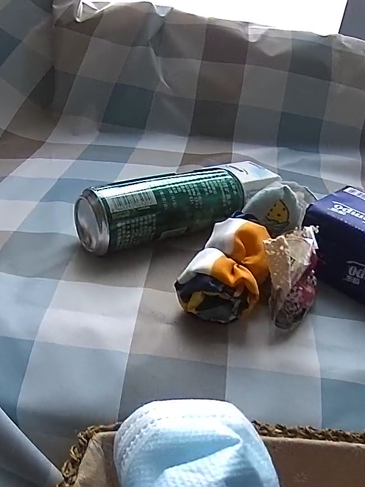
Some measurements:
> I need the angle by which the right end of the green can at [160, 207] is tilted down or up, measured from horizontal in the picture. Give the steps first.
Ends: right [245, 191]; left [76, 228]
Result: Up by 12 degrees
